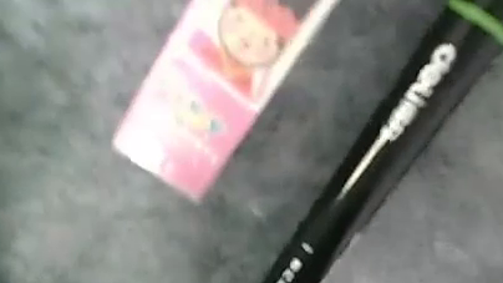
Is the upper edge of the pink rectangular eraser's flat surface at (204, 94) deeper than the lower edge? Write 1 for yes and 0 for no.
0

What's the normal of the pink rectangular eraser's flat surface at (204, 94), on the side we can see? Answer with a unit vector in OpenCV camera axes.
x=-0.06, y=0.24, z=-0.97

